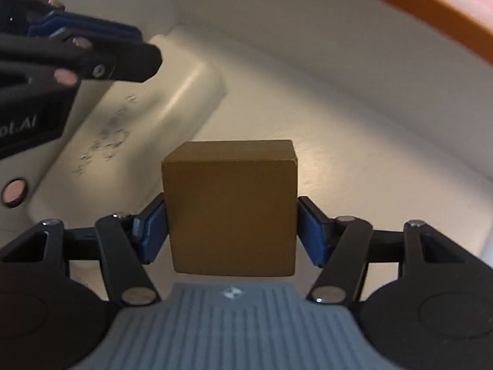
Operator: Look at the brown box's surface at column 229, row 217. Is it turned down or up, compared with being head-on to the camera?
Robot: Down.
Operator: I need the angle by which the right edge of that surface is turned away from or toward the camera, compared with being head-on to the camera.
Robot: 6 deg toward the camera.
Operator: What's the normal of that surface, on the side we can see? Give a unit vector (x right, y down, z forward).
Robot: x=-0.04, y=0.39, z=-0.92
